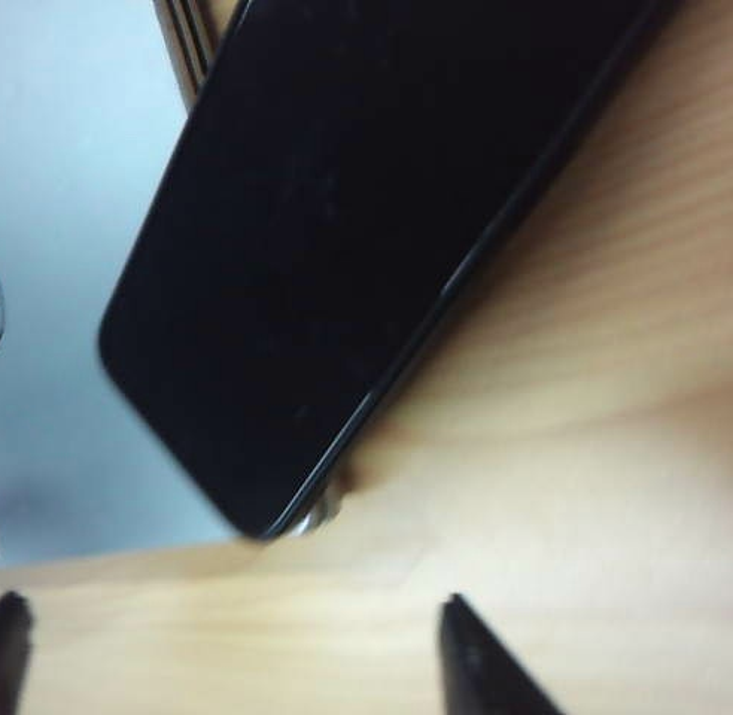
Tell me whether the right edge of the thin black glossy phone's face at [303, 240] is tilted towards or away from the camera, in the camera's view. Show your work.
Normal (right, down, forward): (-0.49, 0.11, -0.87)
Result: Towards

